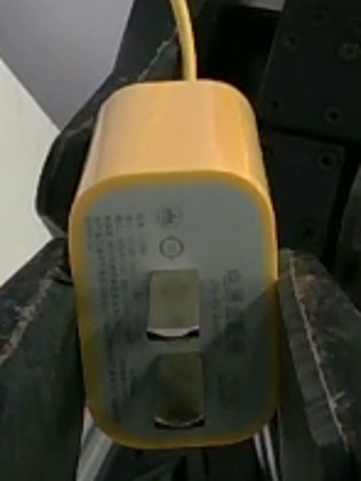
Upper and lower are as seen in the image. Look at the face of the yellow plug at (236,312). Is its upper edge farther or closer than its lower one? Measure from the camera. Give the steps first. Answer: Normal (right, down, forward): (-0.04, 0.34, -0.94)
Result: closer
